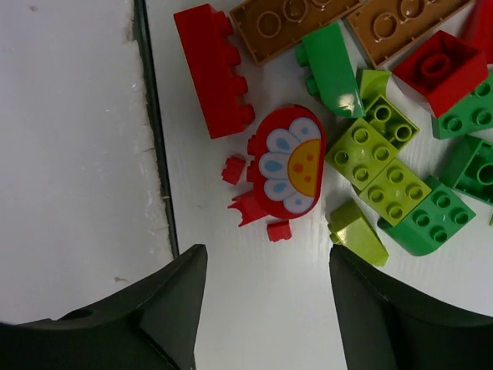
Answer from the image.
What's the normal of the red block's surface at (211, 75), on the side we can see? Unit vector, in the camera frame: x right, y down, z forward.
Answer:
x=-0.12, y=0.29, z=-0.95
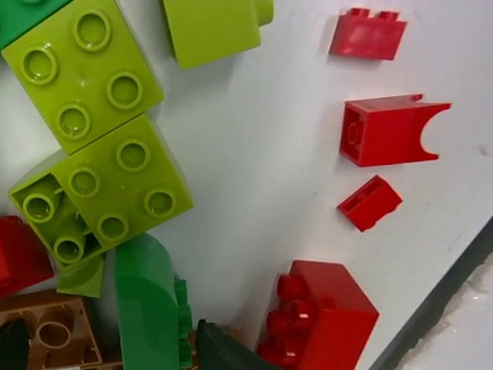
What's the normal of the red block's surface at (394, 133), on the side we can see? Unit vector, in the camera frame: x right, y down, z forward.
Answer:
x=0.15, y=0.32, z=-0.94
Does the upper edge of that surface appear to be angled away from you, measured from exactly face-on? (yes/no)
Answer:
No.
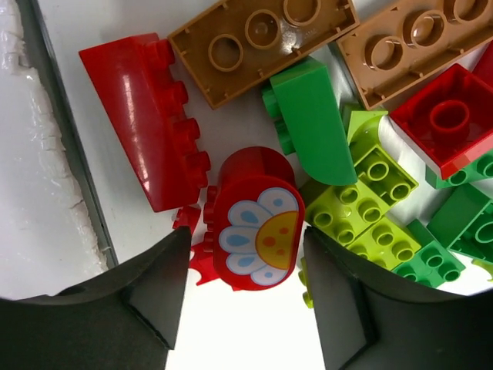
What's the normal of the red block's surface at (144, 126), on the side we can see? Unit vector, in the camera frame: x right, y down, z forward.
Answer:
x=0.05, y=0.47, z=-0.88
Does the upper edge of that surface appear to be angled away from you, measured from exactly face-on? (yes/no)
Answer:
No.
